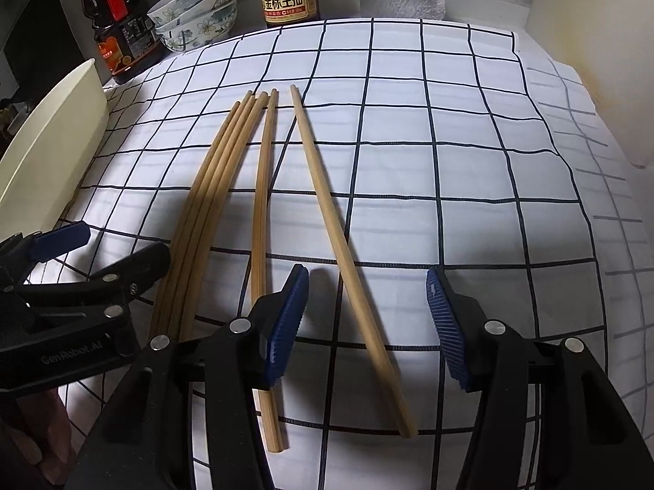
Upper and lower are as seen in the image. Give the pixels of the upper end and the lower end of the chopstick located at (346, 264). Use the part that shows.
(292, 85) and (409, 437)

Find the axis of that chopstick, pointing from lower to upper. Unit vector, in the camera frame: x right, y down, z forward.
[-0.25, -0.86, 0.44]

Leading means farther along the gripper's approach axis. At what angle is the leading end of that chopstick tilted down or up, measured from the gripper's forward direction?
Up by 43°.

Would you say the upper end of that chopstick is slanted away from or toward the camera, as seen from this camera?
Away.

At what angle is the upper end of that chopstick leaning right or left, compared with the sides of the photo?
Left by 18°.

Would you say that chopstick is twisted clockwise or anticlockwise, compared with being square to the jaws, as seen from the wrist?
Anticlockwise.

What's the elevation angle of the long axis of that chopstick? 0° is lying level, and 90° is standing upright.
0°.

